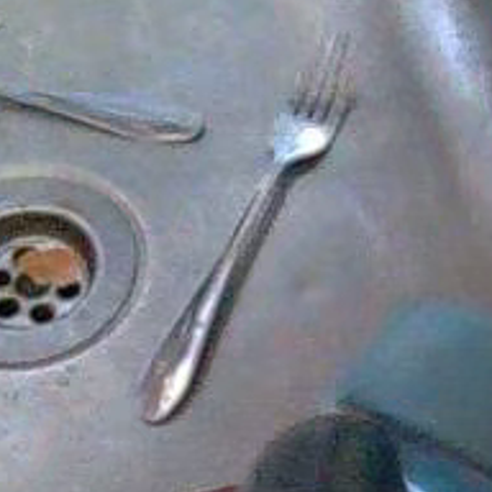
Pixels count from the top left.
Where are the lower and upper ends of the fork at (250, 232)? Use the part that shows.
(149, 421) and (353, 40)
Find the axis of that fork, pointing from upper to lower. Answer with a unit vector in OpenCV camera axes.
[-0.44, 0.81, -0.40]
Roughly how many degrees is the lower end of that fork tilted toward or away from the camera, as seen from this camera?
26 deg toward
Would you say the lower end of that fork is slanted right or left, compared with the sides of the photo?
Left
